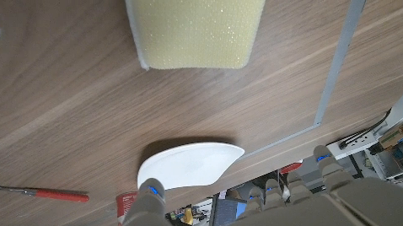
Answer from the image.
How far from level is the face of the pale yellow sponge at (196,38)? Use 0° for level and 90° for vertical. 9°
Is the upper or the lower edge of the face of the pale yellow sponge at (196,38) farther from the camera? The lower edge
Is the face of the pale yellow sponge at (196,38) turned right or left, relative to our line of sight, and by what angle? Right by 8°
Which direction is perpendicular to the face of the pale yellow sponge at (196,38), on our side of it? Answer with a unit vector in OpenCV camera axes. x=0.14, y=0.72, z=-0.68
